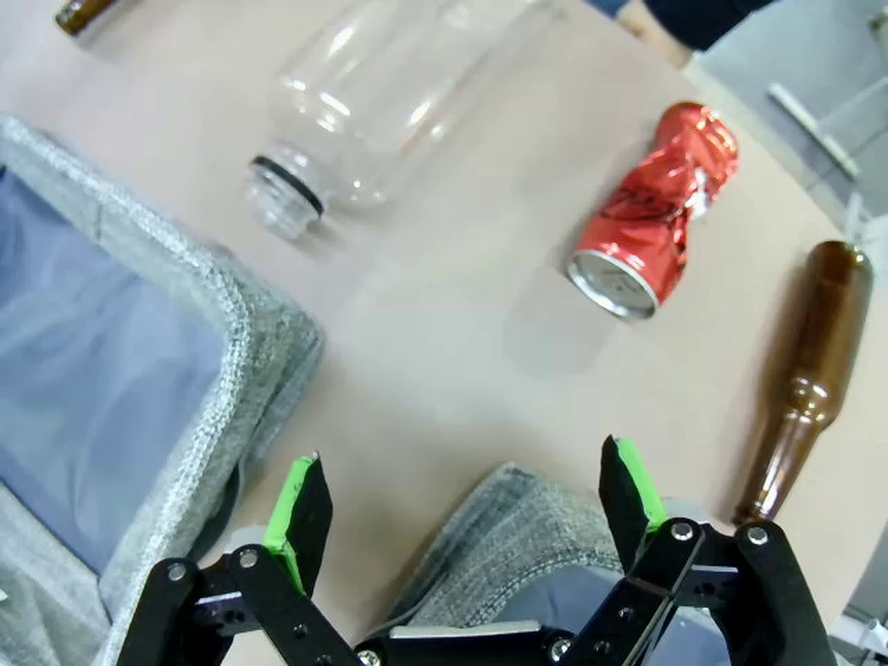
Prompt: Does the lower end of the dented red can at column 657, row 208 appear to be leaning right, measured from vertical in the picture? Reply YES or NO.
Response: NO

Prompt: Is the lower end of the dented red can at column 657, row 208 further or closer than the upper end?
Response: Closer.

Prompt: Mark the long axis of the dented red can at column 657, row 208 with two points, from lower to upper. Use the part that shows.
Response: column 597, row 305 and column 713, row 111

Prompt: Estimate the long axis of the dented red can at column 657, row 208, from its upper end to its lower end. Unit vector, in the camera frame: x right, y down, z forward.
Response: x=-0.59, y=0.80, z=-0.13

